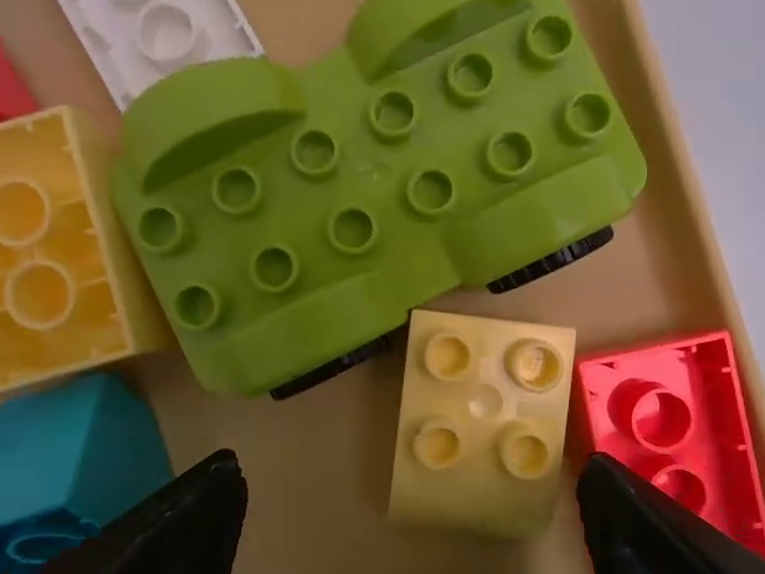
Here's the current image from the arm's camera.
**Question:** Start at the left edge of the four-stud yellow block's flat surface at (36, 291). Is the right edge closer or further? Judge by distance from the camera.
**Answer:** closer

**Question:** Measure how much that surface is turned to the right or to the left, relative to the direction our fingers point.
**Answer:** left by 2°

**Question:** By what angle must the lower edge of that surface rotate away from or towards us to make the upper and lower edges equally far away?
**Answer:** turn it away from us by 1°

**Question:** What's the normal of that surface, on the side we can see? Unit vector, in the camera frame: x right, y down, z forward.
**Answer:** [-0.09, -0.03, -1.00]

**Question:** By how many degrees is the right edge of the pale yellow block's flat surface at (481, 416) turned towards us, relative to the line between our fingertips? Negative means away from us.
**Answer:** 2

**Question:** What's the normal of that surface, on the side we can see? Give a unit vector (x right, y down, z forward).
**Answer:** [-0.10, -0.02, -1.00]

